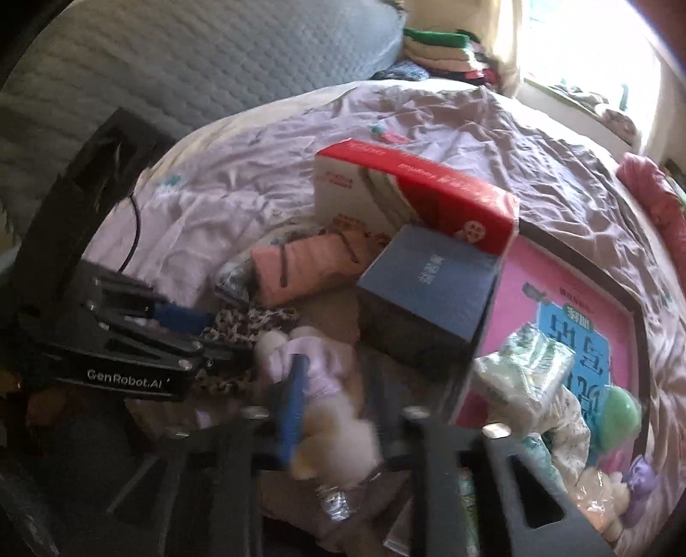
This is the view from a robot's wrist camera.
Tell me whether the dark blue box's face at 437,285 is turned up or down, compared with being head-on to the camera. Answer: Up.
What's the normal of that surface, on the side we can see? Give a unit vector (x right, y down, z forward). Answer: (-0.07, -0.63, -0.77)
